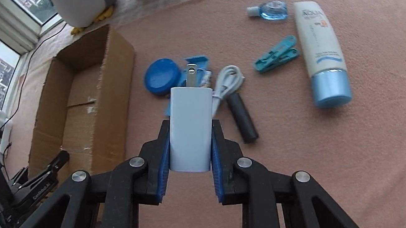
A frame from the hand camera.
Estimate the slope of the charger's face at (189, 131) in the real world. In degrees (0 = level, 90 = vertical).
25°.

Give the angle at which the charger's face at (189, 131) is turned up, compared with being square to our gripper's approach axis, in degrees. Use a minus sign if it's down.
31

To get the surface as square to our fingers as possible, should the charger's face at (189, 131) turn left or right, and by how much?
0°.

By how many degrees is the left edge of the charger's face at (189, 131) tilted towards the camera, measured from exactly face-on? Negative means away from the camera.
0

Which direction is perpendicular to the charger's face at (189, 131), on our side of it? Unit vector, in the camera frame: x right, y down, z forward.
(0.07, -0.08, -0.99)

